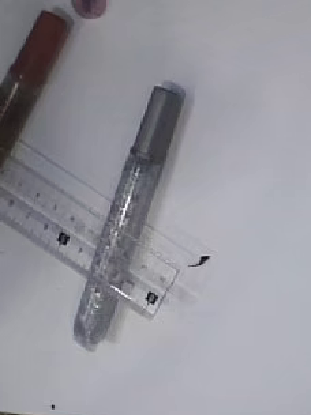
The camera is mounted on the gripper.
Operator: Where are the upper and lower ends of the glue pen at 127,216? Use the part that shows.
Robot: 170,85 and 82,348
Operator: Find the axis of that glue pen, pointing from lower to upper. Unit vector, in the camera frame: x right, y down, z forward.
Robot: [0.31, -0.92, -0.24]
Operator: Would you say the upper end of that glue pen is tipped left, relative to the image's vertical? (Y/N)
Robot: N
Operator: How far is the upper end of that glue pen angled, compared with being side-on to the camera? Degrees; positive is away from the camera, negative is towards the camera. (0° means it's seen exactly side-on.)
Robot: -16
